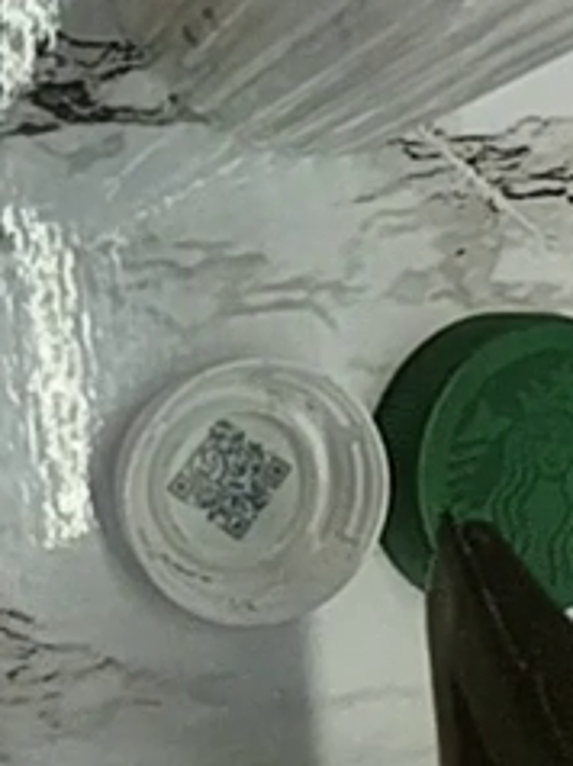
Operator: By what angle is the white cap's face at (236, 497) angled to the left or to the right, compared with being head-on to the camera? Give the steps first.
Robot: Normal (right, down, forward): (0.34, 0.02, -0.94)
Result: 17 degrees to the right.
